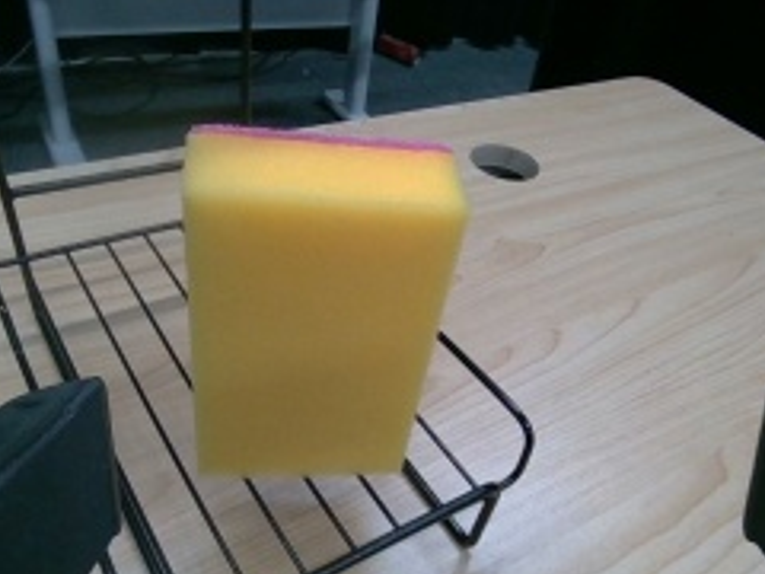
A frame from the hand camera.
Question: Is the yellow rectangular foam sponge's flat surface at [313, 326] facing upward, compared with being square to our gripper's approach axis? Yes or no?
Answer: no

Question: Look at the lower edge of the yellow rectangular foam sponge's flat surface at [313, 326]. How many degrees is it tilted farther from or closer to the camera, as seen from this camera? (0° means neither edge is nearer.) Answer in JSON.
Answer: {"direction": "farther", "degrees": 41}

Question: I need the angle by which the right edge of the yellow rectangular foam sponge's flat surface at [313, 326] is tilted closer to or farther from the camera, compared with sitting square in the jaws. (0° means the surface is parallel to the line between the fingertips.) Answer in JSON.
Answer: {"direction": "farther", "degrees": 8}

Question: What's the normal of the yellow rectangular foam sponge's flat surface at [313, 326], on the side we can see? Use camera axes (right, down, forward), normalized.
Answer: x=0.16, y=0.61, z=-0.78

